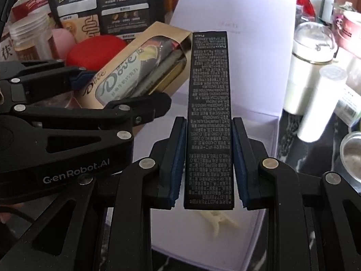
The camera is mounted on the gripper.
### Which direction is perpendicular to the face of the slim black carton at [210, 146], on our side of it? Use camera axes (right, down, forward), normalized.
x=-0.17, y=-0.33, z=-0.93

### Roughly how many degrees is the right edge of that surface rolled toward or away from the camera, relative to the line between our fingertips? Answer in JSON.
{"direction": "toward", "degrees": 3}

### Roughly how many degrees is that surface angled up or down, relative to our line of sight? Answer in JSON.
{"direction": "up", "degrees": 16}

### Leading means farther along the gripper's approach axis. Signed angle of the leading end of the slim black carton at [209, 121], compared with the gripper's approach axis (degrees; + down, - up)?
-38

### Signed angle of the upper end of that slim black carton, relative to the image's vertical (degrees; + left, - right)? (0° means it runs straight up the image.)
0

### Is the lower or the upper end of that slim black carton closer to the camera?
the lower end

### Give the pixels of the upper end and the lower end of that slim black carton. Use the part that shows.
[209, 31] and [209, 210]

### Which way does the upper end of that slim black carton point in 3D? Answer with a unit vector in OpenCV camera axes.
x=0.06, y=-0.95, z=0.31

